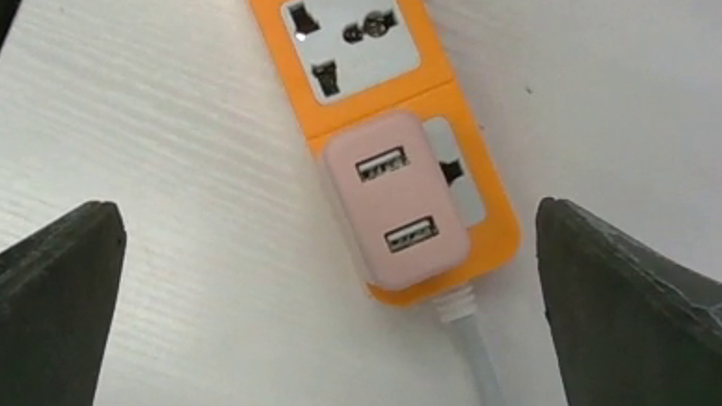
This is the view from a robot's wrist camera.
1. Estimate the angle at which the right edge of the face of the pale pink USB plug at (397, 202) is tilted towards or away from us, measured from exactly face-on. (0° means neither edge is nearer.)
7° away
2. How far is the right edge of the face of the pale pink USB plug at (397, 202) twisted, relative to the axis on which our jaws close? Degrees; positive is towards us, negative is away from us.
-2
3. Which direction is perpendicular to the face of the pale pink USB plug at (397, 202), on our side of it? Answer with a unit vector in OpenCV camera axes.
[0.07, -0.02, -1.00]
